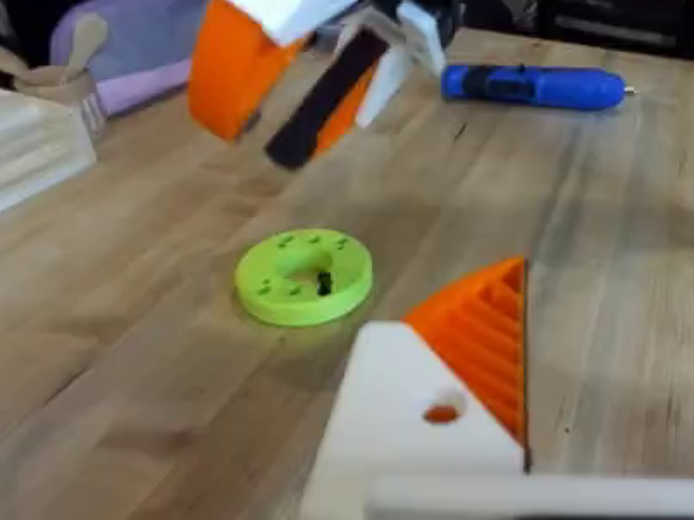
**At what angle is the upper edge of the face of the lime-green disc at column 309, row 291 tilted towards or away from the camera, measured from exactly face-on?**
51 degrees away

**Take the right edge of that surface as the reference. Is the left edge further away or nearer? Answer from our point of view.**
further away

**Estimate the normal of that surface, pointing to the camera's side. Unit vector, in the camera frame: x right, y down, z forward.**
x=-0.12, y=-0.80, z=-0.59

